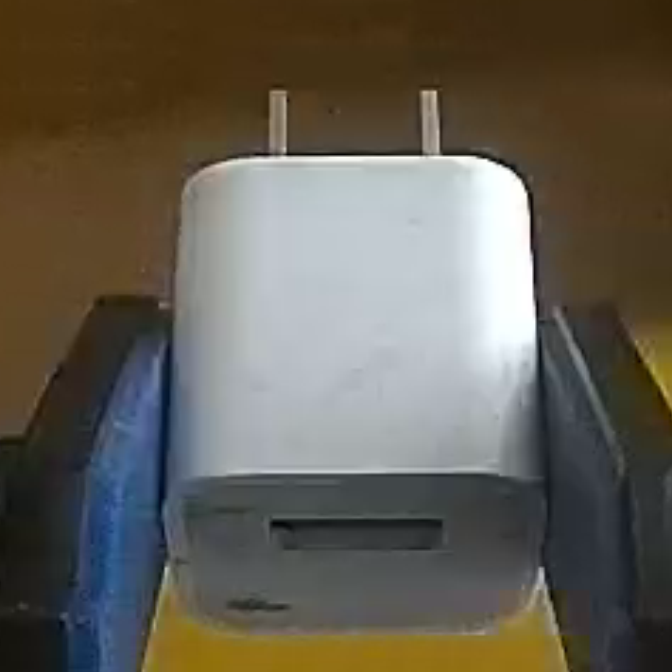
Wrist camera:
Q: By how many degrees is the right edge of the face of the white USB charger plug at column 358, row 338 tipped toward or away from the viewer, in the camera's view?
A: away from the viewer by 1 deg
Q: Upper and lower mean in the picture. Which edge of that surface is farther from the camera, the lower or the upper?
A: the upper edge
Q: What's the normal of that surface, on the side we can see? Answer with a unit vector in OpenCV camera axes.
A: x=0.00, y=-0.60, z=-0.80
